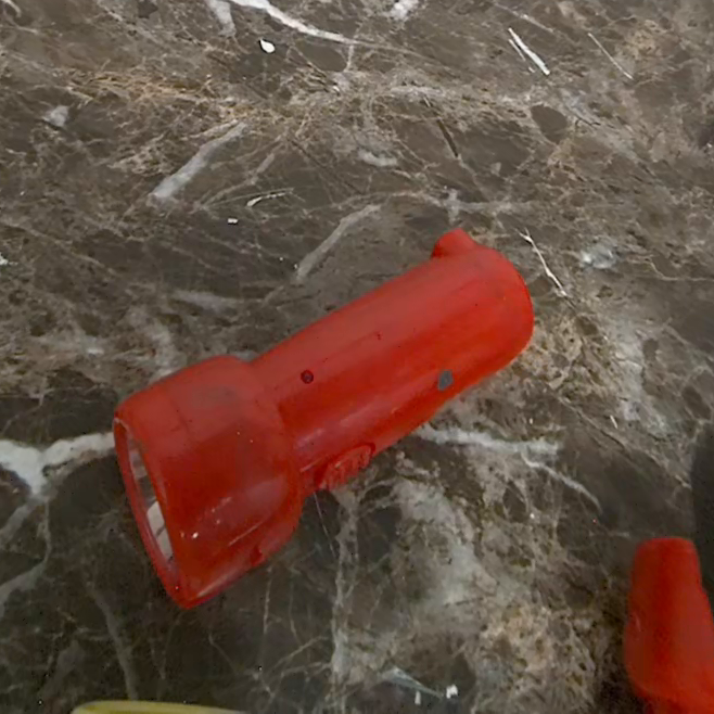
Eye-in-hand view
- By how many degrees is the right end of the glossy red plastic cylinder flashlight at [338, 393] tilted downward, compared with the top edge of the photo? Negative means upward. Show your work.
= Ends: right [520, 276]; left [136, 523]
Result: -33
